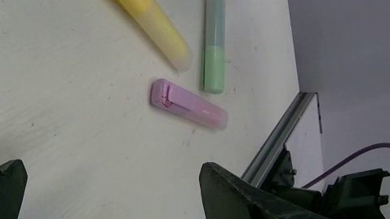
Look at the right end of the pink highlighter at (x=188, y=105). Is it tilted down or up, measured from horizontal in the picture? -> Down
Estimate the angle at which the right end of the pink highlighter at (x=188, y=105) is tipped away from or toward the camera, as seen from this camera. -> 56° away from the camera
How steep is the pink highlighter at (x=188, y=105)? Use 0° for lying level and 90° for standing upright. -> 0°
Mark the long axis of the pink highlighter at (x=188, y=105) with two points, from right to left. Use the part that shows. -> (x=227, y=123) and (x=150, y=88)
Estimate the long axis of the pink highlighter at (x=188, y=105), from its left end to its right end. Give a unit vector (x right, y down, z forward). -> x=0.50, y=0.24, z=0.83
